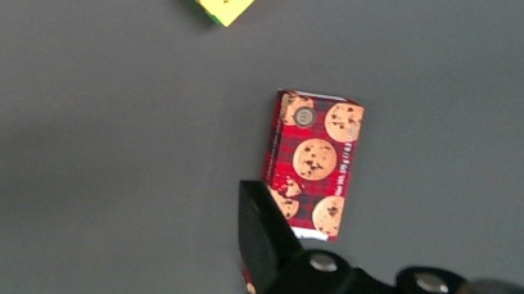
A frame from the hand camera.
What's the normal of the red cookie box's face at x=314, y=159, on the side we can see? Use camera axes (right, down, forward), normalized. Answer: [0.27, 0.32, -0.91]
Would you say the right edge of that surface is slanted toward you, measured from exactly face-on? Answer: no
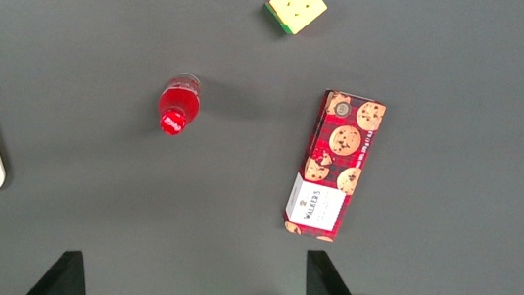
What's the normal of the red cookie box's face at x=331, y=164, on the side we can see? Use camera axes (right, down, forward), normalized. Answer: [0.11, 0.33, -0.94]
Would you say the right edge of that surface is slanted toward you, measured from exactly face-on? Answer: no
